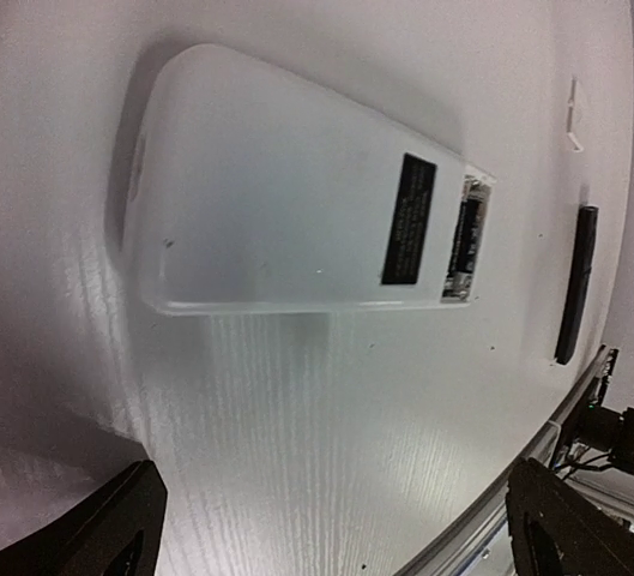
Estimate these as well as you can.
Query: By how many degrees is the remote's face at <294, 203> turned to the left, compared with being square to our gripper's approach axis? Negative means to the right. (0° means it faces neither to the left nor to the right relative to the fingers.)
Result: -41
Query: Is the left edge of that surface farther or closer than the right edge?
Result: closer
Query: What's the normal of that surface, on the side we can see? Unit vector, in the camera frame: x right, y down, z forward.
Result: x=0.62, y=0.24, z=-0.74
